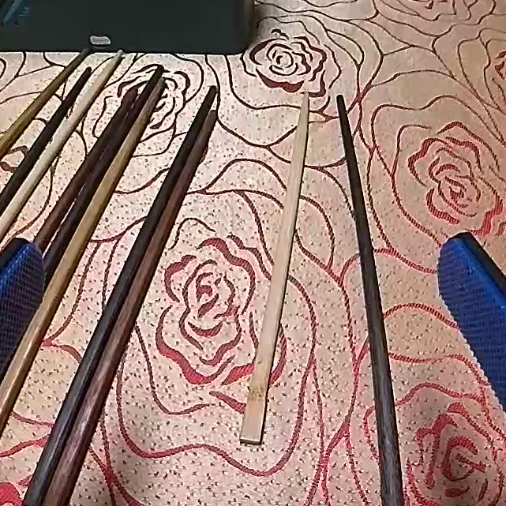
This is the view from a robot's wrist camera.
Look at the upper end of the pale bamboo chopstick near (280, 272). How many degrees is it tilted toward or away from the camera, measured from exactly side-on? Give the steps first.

Ends: upper (307, 96); lower (246, 444)
Axis, lower to upper (right, down, forward): (0.18, -0.84, 0.51)
Result: away from the camera by 34 degrees

